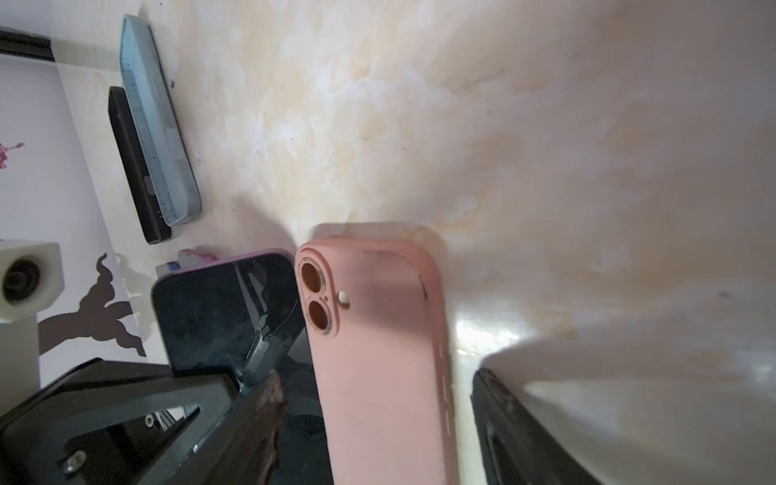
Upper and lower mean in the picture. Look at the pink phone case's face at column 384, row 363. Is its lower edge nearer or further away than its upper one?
further away
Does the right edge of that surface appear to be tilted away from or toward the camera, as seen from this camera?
toward
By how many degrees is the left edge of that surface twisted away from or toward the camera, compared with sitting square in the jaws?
36 degrees away
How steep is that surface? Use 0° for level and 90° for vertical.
3 degrees
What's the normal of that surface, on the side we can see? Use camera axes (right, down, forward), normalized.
[-0.54, 0.25, -0.80]
